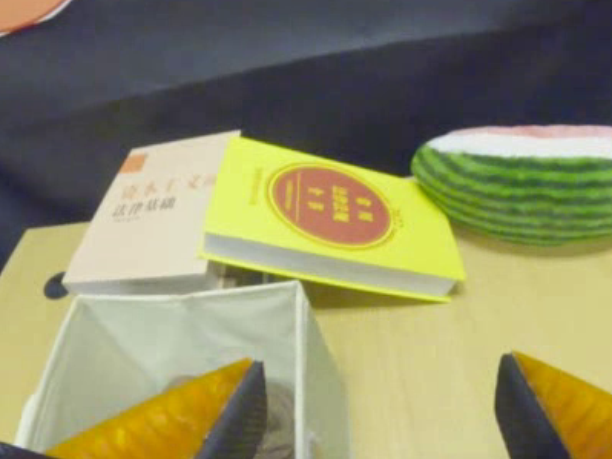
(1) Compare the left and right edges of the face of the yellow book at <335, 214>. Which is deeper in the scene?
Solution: The right edge
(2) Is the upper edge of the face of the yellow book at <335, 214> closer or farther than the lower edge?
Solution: Farther
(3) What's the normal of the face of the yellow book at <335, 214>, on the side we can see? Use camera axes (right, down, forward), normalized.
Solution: x=0.29, y=-0.71, z=-0.64
